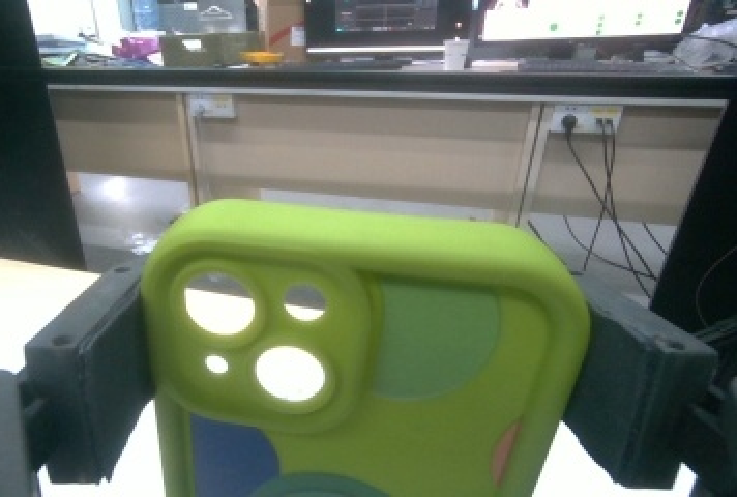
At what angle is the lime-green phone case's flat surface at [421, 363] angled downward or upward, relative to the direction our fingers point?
1° downward
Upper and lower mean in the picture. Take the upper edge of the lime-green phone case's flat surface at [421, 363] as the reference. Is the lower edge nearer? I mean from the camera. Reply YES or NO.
NO
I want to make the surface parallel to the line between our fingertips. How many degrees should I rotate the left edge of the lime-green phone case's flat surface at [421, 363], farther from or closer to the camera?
turn it 7° closer to the camera
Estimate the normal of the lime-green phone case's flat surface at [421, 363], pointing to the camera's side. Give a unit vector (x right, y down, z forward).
x=0.03, y=0.30, z=-0.95
